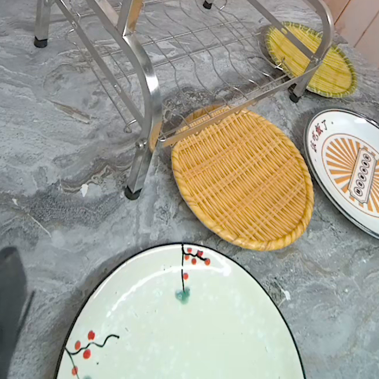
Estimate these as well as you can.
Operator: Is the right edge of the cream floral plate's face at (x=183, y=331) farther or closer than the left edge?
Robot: farther
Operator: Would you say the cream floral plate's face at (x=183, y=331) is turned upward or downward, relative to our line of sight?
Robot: up
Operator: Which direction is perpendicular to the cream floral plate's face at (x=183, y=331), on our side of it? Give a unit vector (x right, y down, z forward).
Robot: [0.31, -0.47, -0.83]
